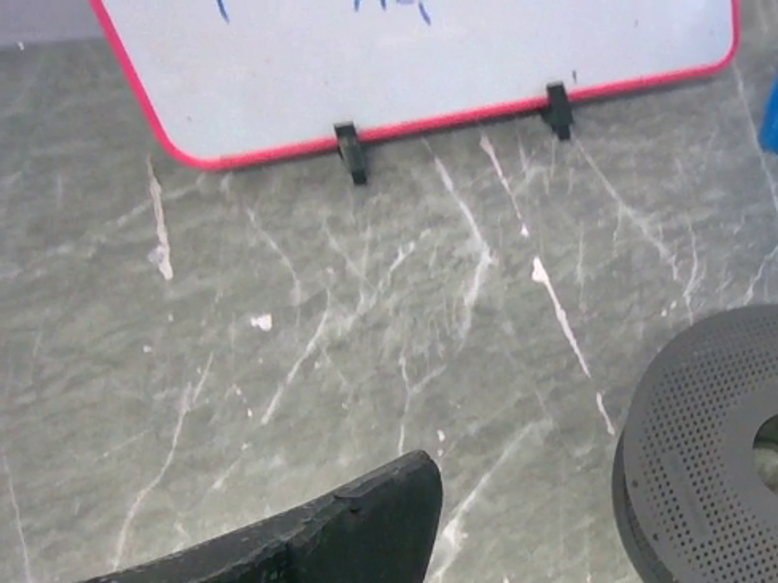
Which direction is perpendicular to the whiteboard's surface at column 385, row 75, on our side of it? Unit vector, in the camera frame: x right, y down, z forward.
(0.09, 0.33, -0.94)
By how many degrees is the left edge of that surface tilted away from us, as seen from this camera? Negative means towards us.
-5
